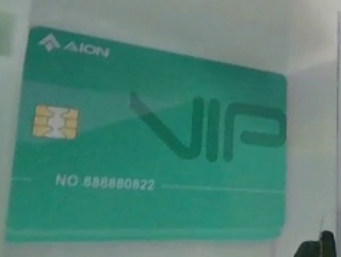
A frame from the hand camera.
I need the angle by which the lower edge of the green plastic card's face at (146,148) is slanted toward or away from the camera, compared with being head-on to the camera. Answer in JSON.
{"direction": "toward", "degrees": 5}
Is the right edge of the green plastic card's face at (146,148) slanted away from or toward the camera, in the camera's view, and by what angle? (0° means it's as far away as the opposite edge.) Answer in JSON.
{"direction": "away", "degrees": 22}
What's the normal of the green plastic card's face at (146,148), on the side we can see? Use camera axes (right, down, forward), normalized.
x=0.40, y=-0.11, z=-0.91
